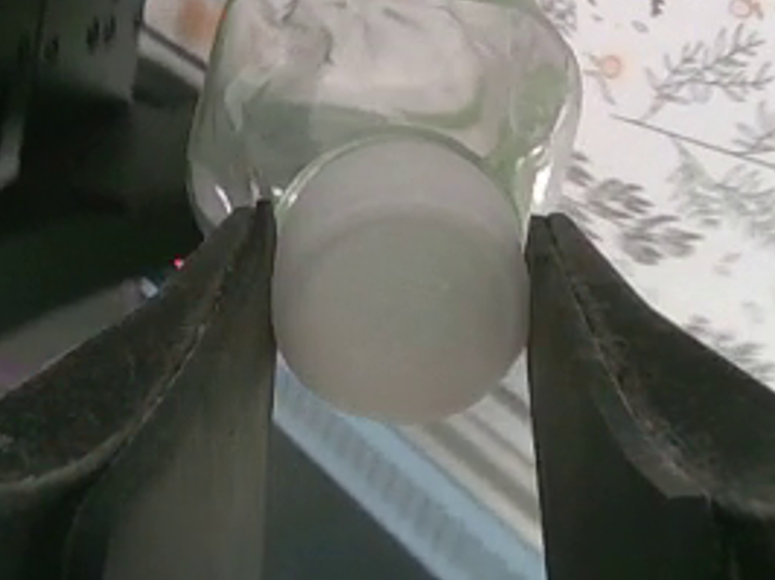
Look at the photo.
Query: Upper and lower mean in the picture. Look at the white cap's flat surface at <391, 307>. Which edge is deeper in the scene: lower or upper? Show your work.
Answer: Normal (right, down, forward): [0.02, 0.43, -0.90]
Result: Lower.
